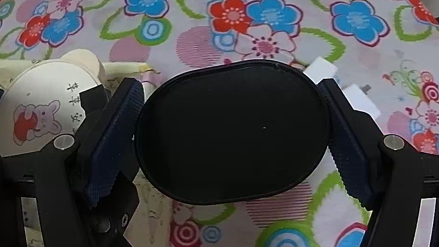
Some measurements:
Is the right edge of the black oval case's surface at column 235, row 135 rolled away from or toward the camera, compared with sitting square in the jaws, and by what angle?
7° toward
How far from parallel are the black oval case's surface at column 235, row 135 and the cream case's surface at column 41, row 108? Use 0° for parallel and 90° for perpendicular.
5°
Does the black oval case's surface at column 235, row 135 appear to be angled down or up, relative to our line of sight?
up
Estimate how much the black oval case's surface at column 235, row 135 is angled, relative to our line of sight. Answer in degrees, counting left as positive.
5
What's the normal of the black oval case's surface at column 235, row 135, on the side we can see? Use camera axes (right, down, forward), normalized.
x=-0.14, y=-0.26, z=-0.96
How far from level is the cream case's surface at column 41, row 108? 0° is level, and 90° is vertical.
7°
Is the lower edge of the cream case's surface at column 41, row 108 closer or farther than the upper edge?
closer
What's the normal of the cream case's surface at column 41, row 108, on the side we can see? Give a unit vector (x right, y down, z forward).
x=-0.06, y=-0.29, z=-0.95
